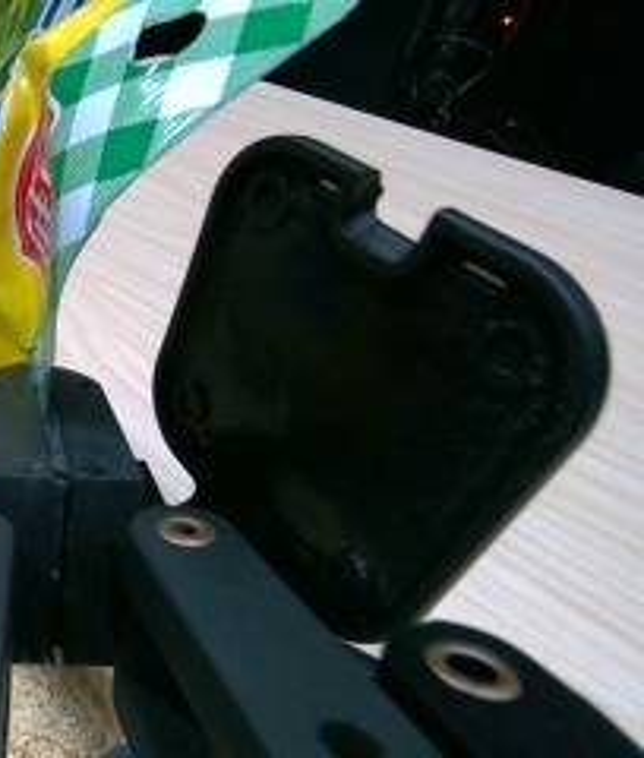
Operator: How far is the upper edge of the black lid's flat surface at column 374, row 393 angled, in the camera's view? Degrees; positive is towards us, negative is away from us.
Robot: 13
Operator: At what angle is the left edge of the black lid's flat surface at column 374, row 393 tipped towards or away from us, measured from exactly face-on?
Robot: Away by 42 deg
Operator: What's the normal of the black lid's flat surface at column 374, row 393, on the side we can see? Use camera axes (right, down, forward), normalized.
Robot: [-0.70, 0.16, -0.70]
